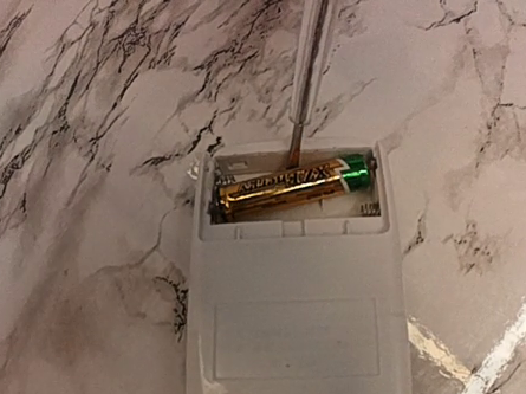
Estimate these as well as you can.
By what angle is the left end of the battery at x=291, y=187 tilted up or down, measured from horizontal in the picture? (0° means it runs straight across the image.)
13° down.
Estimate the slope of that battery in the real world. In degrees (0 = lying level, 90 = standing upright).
7°.
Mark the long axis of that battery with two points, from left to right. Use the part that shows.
x=211, y=208 and x=372, y=170
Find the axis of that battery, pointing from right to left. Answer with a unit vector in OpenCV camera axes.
x=-0.97, y=0.24, z=0.00
